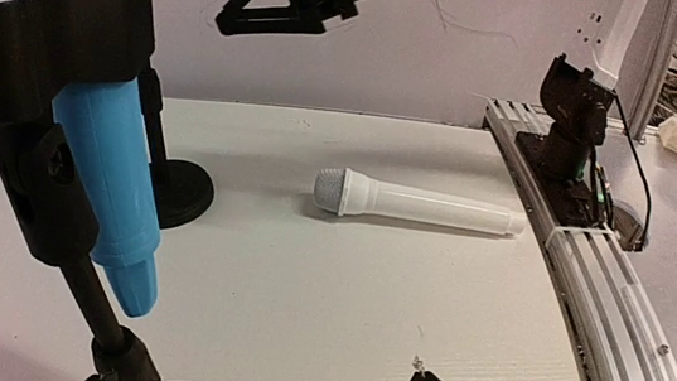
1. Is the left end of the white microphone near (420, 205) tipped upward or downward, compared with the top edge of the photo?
upward
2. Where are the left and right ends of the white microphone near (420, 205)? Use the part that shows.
(314, 186) and (526, 224)
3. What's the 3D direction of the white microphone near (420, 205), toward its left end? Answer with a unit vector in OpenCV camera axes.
x=-0.98, y=-0.18, z=-0.05
